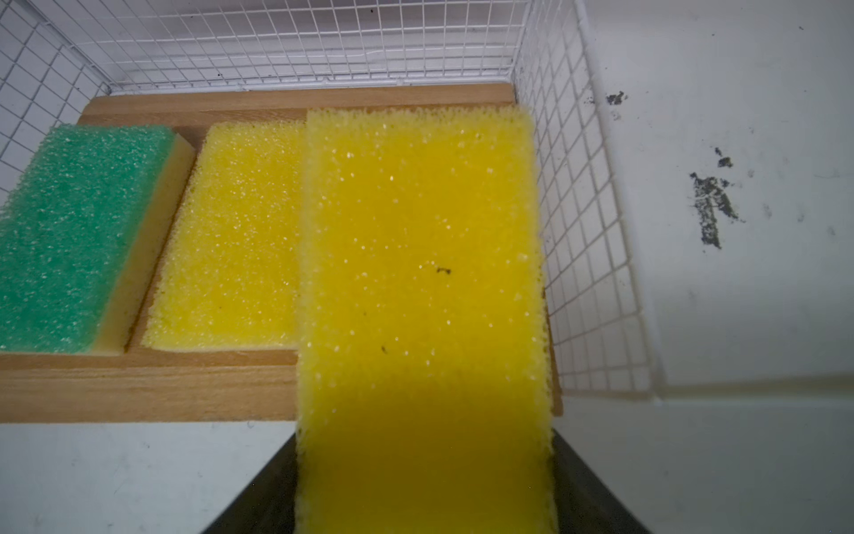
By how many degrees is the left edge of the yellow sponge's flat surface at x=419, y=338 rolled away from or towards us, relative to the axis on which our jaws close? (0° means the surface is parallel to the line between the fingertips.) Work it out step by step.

Normal (right, down, forward): [-0.02, -0.13, -0.99]
Line between the fingertips: [1.00, 0.00, 0.01]
Result: 2 degrees away.

